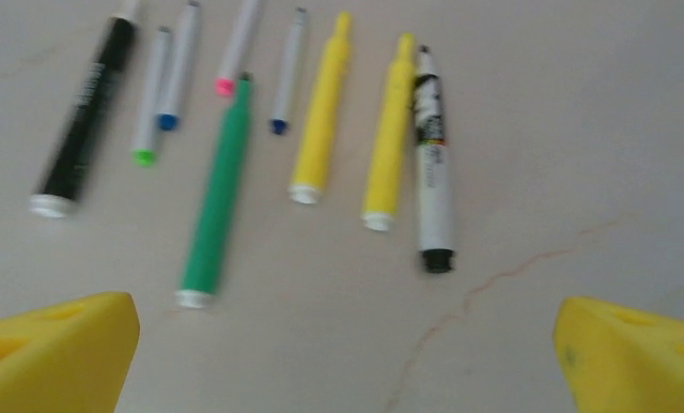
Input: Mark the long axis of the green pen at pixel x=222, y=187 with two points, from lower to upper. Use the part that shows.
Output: x=195, y=308 and x=248, y=73
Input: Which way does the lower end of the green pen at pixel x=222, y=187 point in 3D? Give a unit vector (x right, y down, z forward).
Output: [-0.10, 0.94, -0.32]
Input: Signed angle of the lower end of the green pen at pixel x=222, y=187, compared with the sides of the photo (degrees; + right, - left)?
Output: -13
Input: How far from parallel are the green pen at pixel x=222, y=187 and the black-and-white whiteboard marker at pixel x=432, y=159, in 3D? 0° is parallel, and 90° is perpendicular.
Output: 4 degrees
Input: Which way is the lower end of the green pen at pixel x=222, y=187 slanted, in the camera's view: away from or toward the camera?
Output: Toward the camera
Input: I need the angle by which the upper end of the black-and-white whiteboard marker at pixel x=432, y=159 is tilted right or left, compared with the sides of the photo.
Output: 4 degrees left
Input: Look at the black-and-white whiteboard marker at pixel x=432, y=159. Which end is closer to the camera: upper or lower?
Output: The lower end
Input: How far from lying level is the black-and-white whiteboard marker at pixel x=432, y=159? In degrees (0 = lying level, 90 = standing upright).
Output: 1 degree
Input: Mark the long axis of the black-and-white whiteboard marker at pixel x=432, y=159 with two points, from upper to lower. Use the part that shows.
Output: x=424, y=46 and x=439, y=273
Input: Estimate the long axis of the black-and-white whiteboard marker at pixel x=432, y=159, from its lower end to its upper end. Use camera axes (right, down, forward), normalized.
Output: [0.03, -0.95, 0.30]
